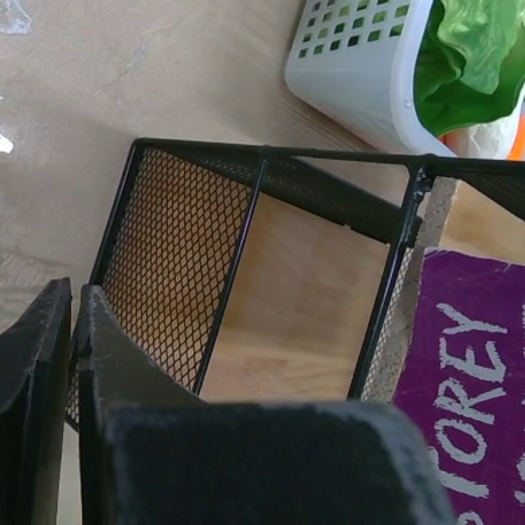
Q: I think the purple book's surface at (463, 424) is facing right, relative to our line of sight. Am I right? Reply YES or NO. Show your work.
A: Normal (right, down, forward): [-0.57, -0.11, -0.82]
Result: NO
